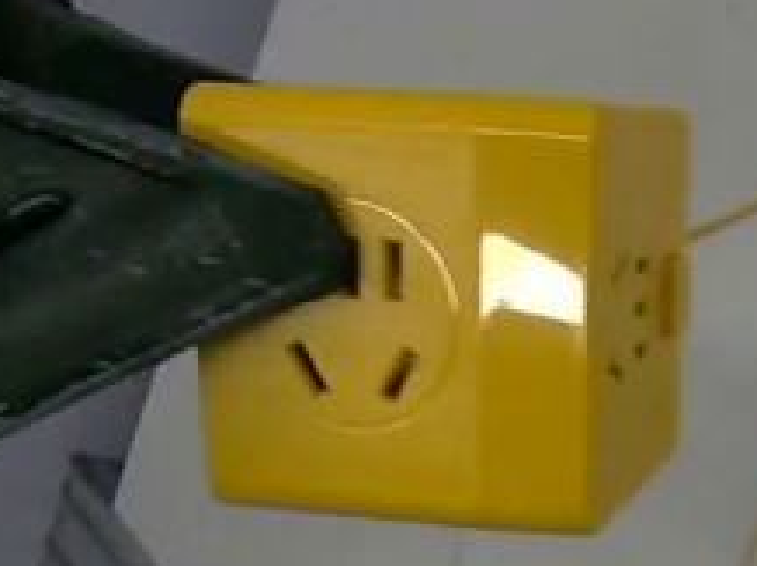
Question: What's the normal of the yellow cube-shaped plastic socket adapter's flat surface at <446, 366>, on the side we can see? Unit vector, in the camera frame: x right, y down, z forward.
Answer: x=-0.39, y=0.04, z=-0.92

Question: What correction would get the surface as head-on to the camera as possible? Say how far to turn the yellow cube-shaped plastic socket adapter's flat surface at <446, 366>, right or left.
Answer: turn it 20 degrees right

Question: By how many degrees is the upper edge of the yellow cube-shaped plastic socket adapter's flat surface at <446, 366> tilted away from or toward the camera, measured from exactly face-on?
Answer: 6 degrees toward

